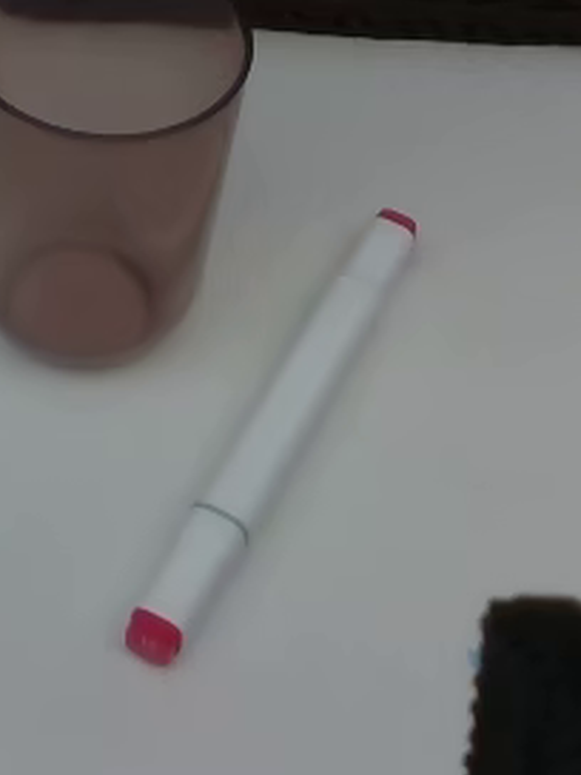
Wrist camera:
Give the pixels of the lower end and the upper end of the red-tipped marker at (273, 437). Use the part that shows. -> (142, 660) and (403, 217)
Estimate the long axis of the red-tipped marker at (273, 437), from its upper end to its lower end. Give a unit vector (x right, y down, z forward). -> [-0.41, 0.70, -0.59]
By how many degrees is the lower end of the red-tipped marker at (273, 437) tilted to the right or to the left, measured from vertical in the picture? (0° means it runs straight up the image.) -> left by 30°
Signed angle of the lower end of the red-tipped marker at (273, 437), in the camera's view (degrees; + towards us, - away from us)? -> 35
